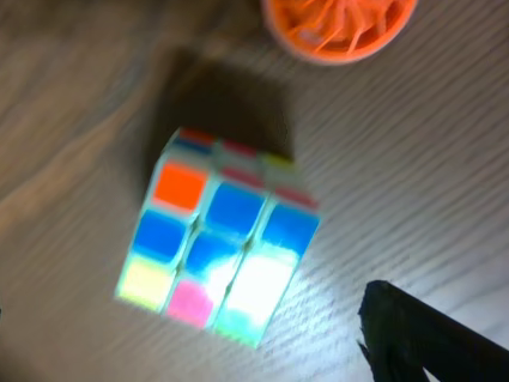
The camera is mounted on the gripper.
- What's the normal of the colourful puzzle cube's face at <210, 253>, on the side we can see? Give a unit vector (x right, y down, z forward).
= x=0.04, y=0.32, z=-0.95
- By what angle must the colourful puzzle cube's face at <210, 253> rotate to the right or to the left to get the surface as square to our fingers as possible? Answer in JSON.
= {"turn": "right", "degrees": 8}
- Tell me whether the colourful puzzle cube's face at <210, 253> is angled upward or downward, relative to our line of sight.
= down
